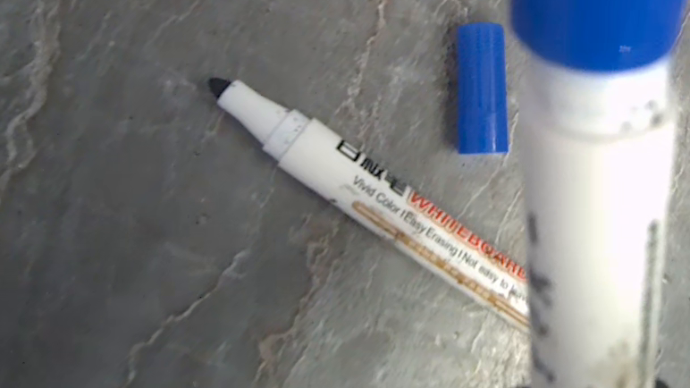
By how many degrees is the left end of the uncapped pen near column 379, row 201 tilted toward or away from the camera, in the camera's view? toward the camera by 6 degrees
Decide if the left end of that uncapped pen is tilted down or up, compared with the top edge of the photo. up
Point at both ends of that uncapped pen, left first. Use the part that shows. column 211, row 78 and column 534, row 313
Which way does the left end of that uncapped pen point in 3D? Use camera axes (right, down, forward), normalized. (-0.81, -0.58, -0.04)
